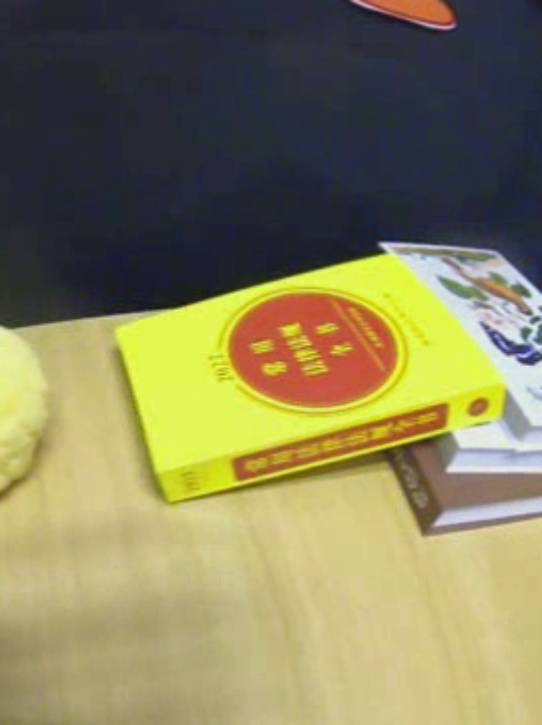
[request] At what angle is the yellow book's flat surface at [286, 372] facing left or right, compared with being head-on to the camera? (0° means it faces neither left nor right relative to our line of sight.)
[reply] 8° left
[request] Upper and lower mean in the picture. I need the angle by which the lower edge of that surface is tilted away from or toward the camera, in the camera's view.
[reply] 44° toward
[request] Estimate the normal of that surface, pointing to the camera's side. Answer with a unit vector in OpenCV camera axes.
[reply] x=-0.13, y=-0.71, z=-0.70
